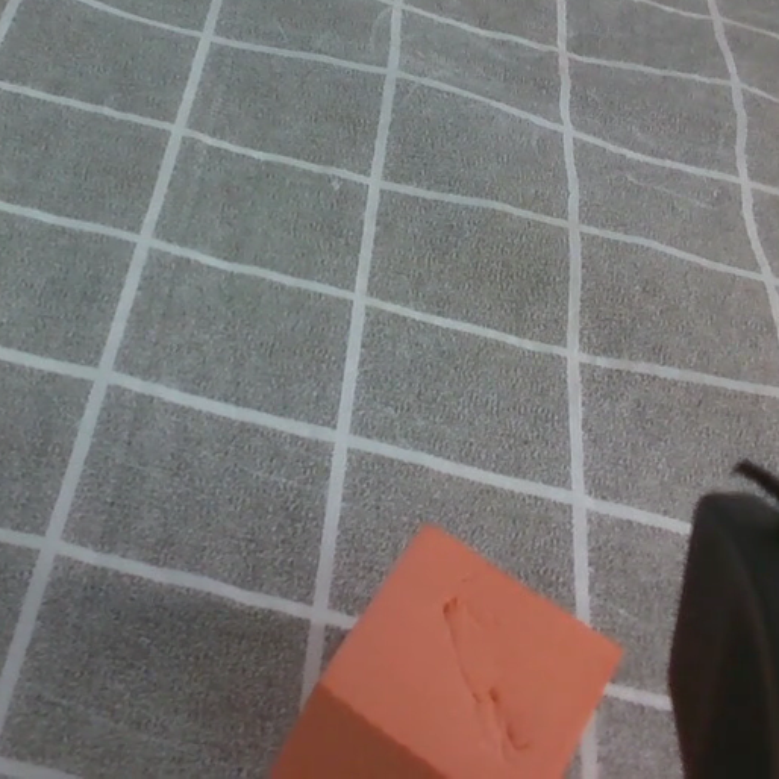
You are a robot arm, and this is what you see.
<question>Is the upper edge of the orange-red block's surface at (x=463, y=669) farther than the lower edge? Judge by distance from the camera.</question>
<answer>Yes.</answer>
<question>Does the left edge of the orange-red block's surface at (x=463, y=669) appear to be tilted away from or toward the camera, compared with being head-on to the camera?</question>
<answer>Toward the camera.</answer>
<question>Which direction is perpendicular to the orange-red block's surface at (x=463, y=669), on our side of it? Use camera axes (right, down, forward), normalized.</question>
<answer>x=0.26, y=-0.63, z=-0.73</answer>
